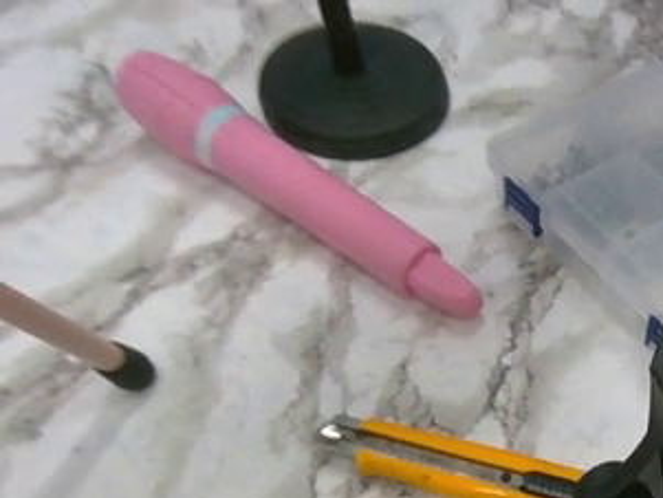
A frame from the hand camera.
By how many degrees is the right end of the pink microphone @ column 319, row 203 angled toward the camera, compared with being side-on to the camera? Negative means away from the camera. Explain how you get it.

Ends: right column 480, row 309; left column 119, row 70
Axis, left to right (right, down, forward): [0.70, 0.46, -0.55]
Result: 36

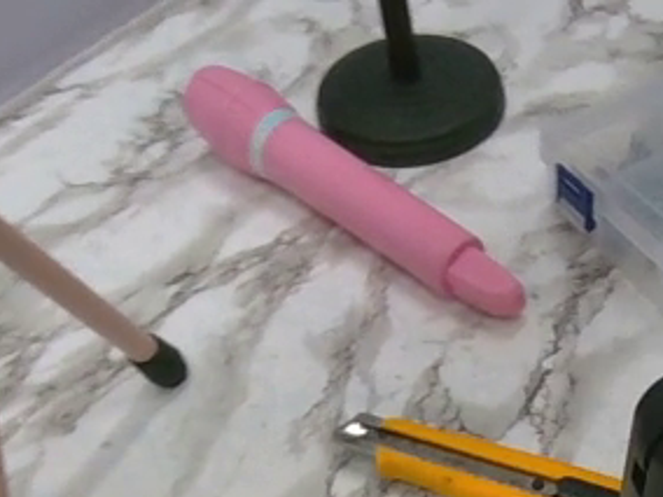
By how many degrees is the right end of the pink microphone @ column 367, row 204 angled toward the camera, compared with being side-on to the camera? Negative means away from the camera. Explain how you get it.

Ends: right column 522, row 309; left column 189, row 84
Axis, left to right (right, down, forward): [0.64, 0.43, -0.63]
Result: 40

